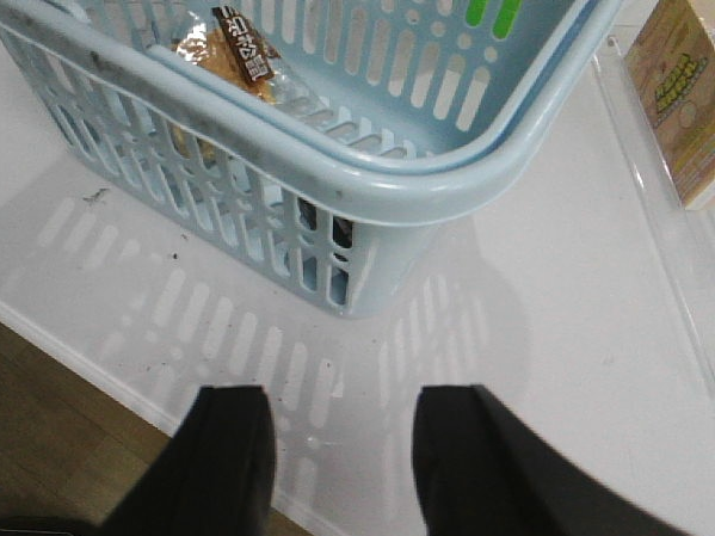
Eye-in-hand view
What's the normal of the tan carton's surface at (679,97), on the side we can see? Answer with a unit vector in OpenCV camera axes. (-0.99, 0.00, -0.14)
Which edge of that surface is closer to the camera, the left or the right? the right edge
